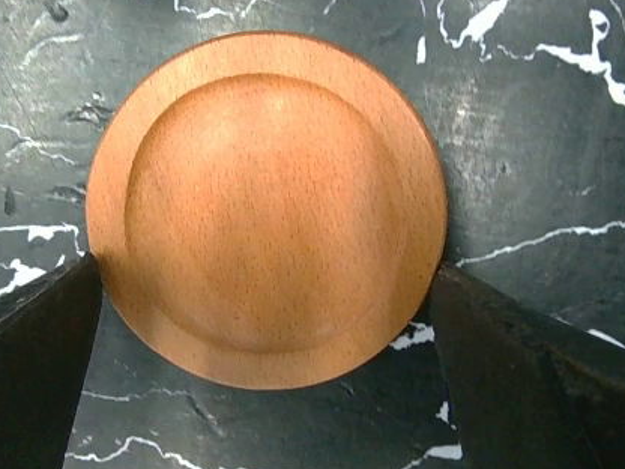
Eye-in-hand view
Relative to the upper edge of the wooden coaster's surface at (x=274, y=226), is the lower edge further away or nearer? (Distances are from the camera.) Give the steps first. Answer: Normal (right, down, forward): [-0.02, 0.26, -0.97]
Result: Further away.
